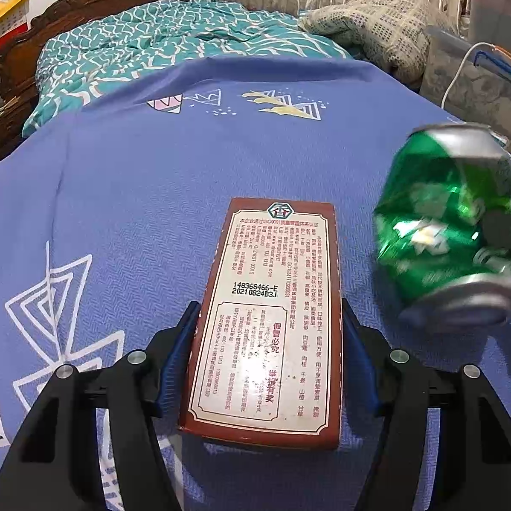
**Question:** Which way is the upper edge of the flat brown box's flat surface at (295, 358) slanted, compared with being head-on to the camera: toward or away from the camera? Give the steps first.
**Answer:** Normal (right, down, forward): [-0.11, -0.67, -0.74]
Result: away

